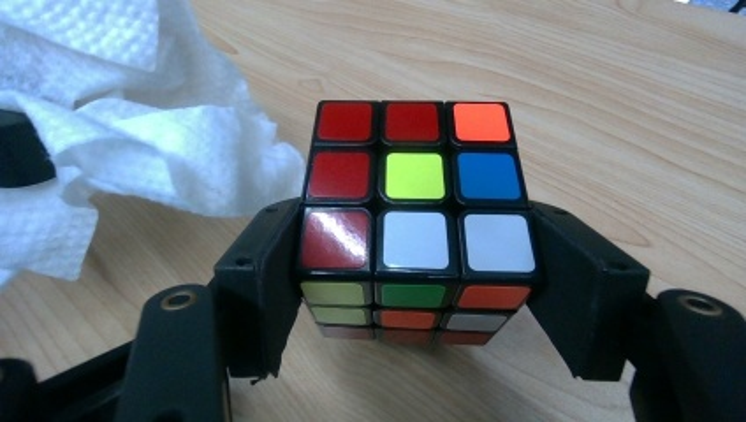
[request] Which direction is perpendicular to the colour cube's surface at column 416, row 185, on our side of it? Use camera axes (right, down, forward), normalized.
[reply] [-0.04, -0.51, -0.86]
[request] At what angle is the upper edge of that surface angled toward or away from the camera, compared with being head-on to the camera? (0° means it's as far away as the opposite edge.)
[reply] away from the camera by 34°
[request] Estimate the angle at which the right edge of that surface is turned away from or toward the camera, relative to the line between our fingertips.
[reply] toward the camera by 3°
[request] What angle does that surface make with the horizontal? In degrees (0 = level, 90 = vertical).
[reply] 5°
